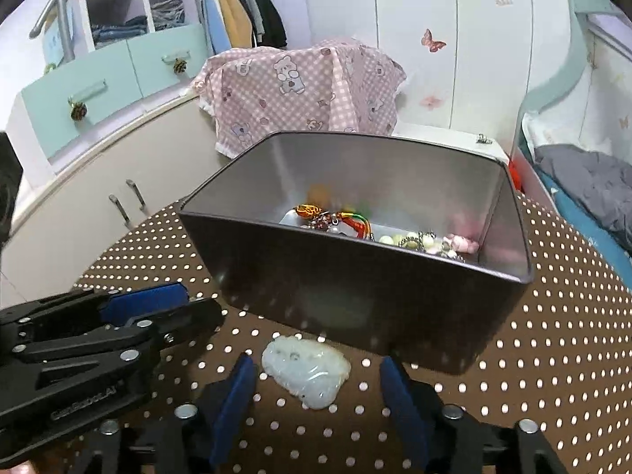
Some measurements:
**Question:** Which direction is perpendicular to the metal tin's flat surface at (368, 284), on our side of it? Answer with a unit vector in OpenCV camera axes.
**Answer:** x=-0.40, y=0.61, z=-0.68

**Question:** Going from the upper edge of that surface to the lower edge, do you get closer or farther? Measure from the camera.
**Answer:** farther

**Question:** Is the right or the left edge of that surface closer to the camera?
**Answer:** the right edge

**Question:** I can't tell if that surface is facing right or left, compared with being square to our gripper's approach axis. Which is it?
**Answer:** left

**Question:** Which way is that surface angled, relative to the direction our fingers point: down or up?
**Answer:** down

